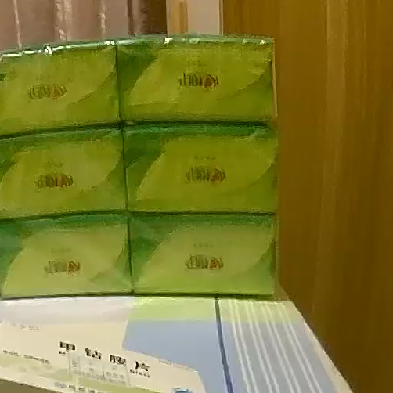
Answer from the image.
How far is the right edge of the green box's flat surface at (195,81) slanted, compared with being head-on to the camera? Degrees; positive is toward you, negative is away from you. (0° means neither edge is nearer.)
1
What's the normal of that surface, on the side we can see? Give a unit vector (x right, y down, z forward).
x=-0.01, y=0.08, z=-1.00
